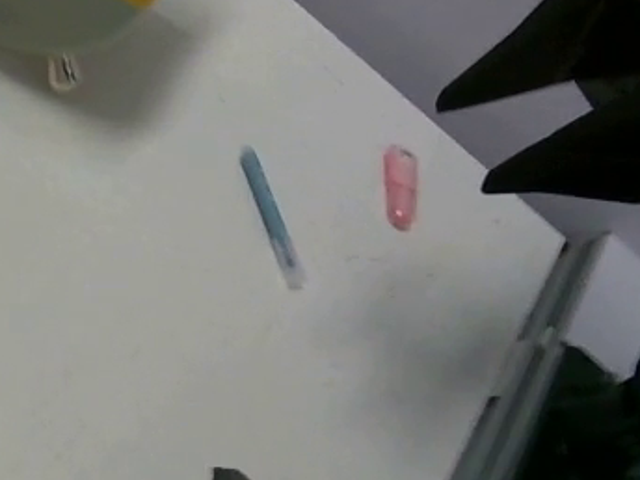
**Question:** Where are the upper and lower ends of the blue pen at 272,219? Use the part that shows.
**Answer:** 244,148 and 299,288

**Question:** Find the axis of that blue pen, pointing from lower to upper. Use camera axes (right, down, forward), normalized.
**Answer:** x=-0.35, y=-0.82, z=0.45

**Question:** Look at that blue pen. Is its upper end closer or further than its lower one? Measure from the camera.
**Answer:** Further.

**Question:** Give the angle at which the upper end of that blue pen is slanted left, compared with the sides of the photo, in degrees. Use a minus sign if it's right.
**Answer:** 21

